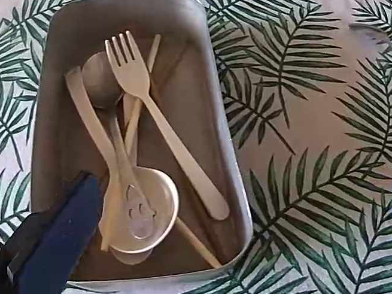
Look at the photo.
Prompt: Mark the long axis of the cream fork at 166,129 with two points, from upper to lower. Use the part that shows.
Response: 112,37 and 225,218

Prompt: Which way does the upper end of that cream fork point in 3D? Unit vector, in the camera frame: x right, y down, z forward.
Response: (-0.53, -0.81, 0.23)

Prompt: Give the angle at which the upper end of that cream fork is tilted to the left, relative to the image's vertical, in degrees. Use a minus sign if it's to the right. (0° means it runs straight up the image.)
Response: 32

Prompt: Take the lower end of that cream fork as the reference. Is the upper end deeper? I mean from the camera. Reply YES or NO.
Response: YES

